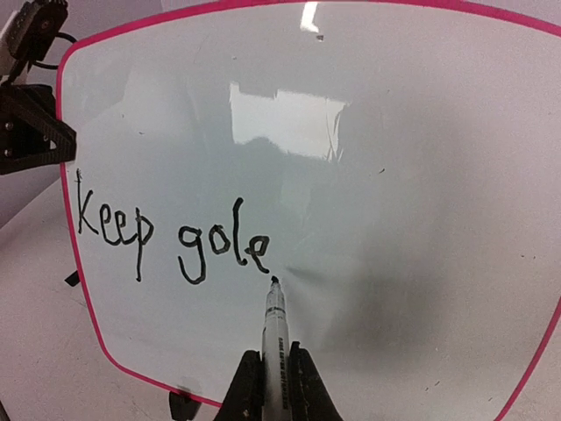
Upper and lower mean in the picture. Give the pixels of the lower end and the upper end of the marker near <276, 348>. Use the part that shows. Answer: <275, 420> and <276, 276>
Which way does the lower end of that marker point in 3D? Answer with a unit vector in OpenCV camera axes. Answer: [0.01, 0.22, -0.98]
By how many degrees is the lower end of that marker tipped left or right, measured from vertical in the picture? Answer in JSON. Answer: {"direction": "none", "degrees": 0}
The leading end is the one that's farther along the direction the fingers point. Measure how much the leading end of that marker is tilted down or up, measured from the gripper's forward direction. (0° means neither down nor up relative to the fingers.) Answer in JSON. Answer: {"direction": "down", "degrees": 13}
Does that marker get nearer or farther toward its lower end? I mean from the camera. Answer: nearer
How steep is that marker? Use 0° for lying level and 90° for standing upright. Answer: 30 degrees
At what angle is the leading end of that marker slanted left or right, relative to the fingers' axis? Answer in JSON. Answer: {"direction": "right", "degrees": 1}
